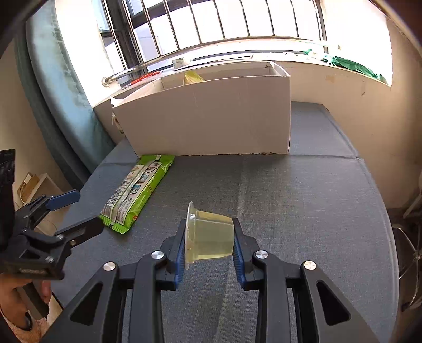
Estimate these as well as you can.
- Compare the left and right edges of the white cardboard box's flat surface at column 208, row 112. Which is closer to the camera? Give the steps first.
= Normal (right, down, forward): x=-0.20, y=0.69, z=-0.69
Result: the right edge
